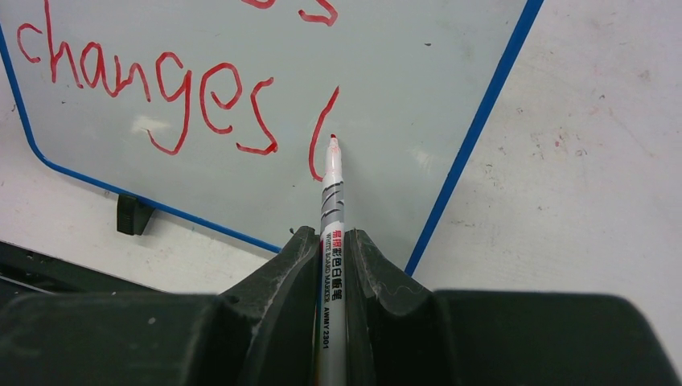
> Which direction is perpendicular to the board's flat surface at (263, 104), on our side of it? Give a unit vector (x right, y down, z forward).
x=-0.24, y=0.49, z=-0.84
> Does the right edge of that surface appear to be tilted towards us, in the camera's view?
yes
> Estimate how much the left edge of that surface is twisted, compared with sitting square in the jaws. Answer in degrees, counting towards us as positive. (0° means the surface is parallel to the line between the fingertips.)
-15
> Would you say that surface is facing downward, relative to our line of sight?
yes
